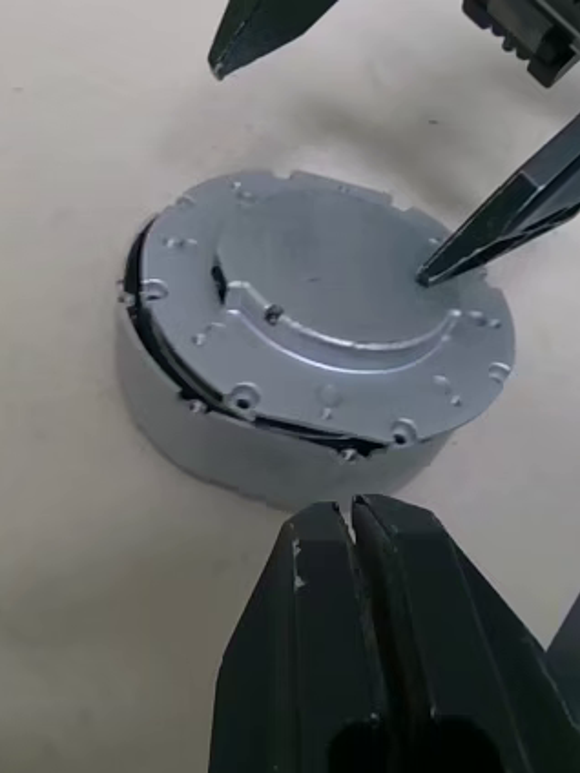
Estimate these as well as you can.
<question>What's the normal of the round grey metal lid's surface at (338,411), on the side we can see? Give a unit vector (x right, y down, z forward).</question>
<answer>(0.24, -0.53, -0.81)</answer>
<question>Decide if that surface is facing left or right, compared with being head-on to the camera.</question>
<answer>right</answer>
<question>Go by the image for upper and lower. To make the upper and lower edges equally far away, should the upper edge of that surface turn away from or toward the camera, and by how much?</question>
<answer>turn it 32° toward the camera</answer>
